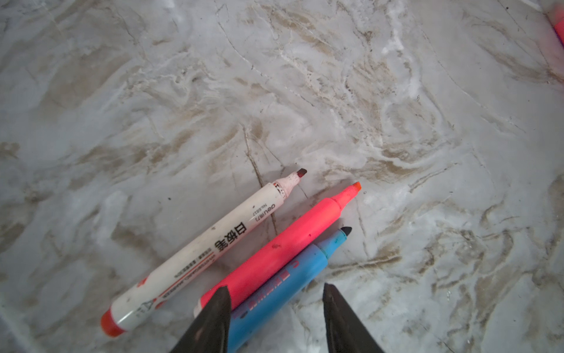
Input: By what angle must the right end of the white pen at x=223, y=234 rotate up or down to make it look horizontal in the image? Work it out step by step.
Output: Ends: right x=305, y=169; left x=103, y=330
Result: turn it 39 degrees down
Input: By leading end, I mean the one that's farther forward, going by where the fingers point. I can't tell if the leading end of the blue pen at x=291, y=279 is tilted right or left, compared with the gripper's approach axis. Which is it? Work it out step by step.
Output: Ends: right x=350, y=226; left x=223, y=341
Axis, left to right (right, down, forward): [0.79, -0.52, 0.32]
Fingers: [-0.03, -0.41, 0.91]
Result: right
